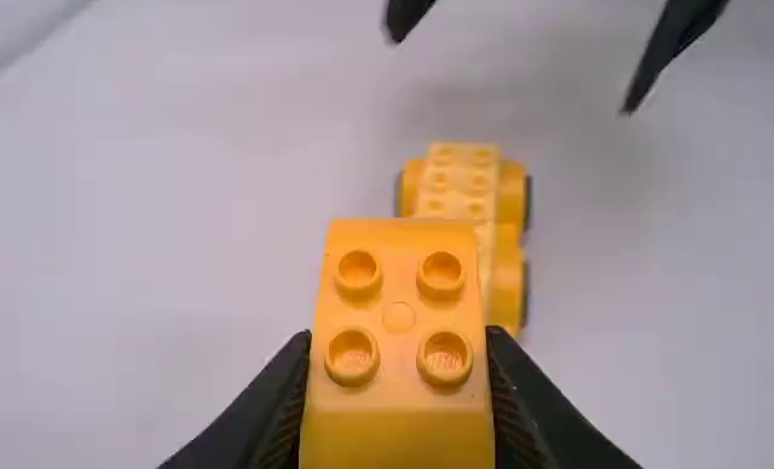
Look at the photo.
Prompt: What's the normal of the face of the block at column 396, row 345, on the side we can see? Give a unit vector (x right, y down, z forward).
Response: (0.01, -0.56, -0.83)

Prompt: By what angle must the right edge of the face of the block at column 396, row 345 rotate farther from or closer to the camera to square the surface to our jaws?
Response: turn it closer to the camera by 2°

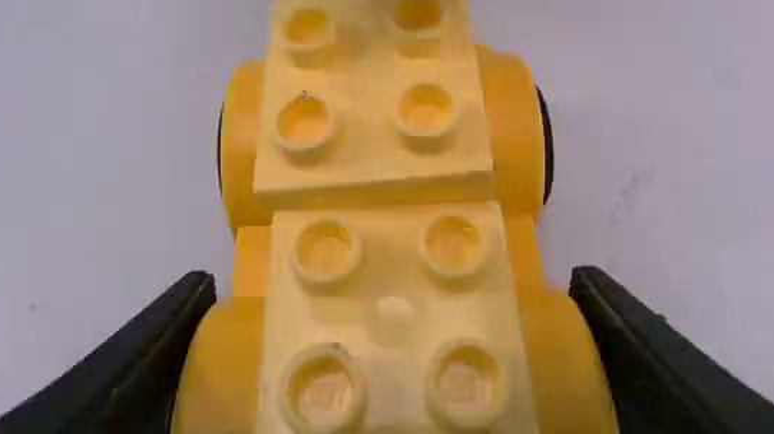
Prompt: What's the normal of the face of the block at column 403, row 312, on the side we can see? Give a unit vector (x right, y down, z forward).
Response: (0.00, -0.37, -0.93)

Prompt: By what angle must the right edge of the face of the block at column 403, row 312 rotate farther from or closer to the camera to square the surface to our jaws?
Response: turn it closer to the camera by 1°

